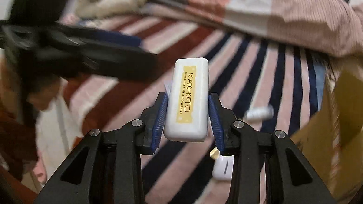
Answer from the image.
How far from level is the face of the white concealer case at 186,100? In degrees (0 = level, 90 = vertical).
17°
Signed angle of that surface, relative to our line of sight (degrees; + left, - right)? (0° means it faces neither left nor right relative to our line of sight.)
9
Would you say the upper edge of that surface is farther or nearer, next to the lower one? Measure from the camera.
farther
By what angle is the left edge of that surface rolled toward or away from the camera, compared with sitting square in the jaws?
9° away
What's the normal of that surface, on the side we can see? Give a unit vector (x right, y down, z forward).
x=-0.17, y=-0.33, z=-0.93
